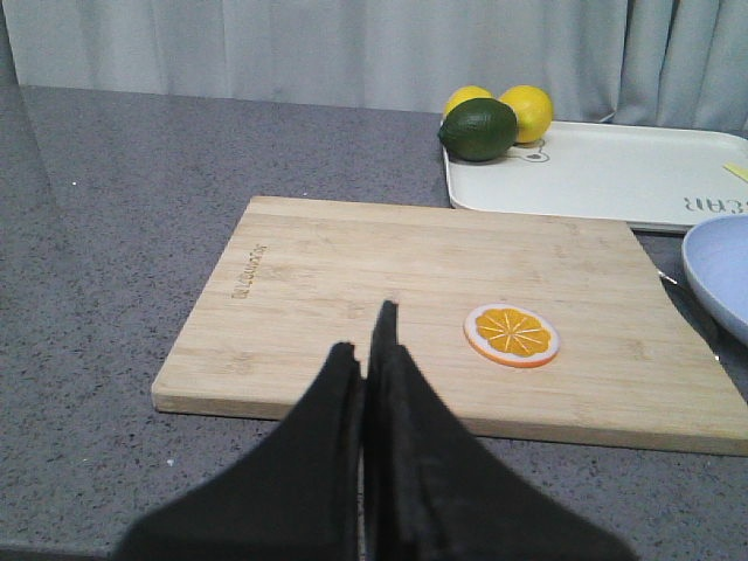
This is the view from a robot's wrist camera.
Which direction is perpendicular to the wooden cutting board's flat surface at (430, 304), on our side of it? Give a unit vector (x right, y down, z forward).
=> [0.05, -0.82, -0.57]
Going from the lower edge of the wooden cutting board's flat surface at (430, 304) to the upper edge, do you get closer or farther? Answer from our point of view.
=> farther
